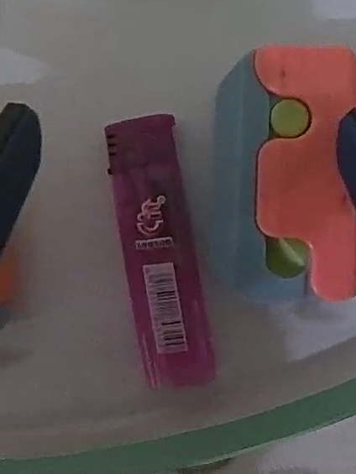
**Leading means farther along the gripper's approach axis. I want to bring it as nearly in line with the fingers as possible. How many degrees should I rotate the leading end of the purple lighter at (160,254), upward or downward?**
Turn it downward by 47°

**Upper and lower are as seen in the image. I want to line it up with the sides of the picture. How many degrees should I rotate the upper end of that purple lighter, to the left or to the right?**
Turn it to the right by 9°

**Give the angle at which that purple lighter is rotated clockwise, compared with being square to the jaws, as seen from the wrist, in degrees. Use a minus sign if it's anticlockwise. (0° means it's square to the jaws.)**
-12

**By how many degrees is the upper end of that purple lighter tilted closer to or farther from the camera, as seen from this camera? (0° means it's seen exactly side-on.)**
Closer to the camera by 3°

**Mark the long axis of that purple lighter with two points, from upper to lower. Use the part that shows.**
(140,116) and (184,388)

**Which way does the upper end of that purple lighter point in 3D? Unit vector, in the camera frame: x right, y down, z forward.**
x=-0.15, y=-0.99, z=-0.02

